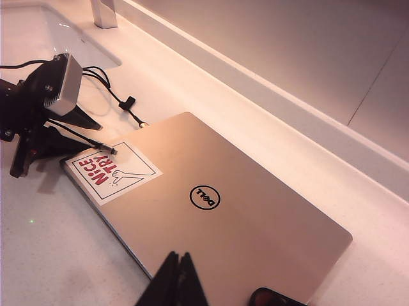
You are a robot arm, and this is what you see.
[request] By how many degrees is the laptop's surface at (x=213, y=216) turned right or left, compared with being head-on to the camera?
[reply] 13° right
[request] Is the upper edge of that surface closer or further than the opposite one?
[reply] further
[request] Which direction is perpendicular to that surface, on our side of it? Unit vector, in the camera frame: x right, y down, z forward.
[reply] (0.17, -0.73, -0.66)
